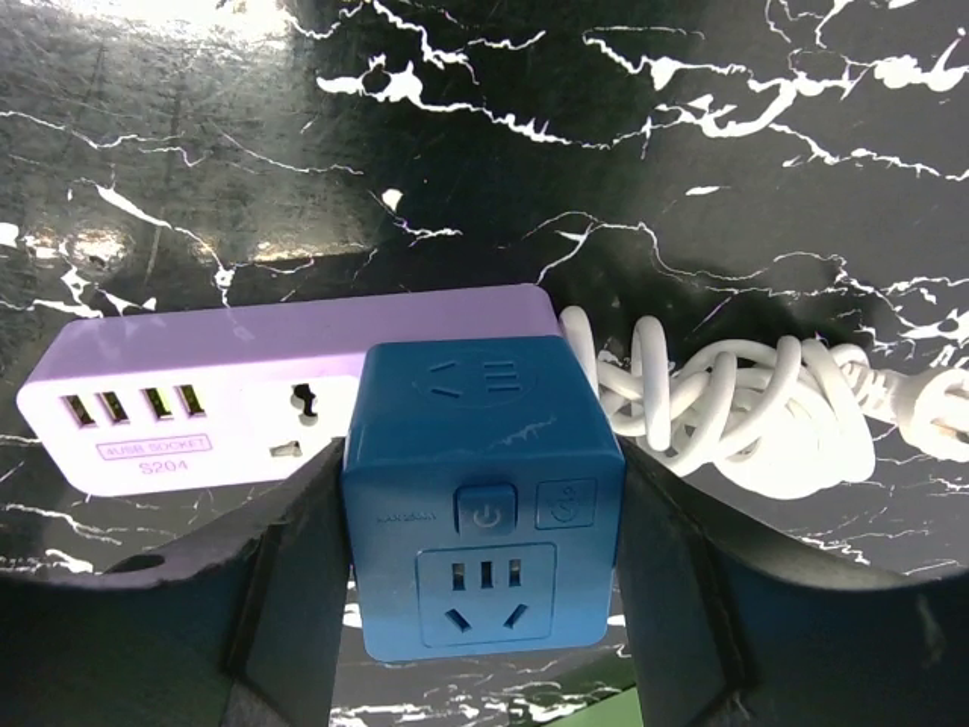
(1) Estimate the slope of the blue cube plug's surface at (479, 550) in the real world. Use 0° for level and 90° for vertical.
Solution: 16 degrees
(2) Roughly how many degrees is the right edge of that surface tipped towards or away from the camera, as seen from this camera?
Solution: 8 degrees away from the camera
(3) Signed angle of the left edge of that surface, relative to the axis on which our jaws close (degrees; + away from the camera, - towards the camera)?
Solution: -7
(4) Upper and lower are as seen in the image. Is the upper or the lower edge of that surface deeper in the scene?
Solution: The lower edge
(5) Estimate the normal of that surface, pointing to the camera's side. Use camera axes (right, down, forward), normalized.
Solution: [0.11, 0.38, -0.92]
